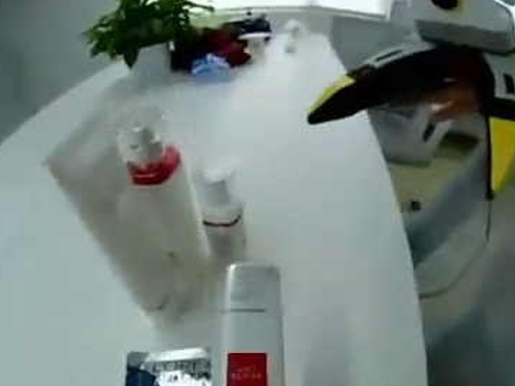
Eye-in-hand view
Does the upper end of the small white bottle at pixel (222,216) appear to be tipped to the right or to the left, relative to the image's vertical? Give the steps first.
Ends: upper (211,169); lower (232,263)
Result: to the left
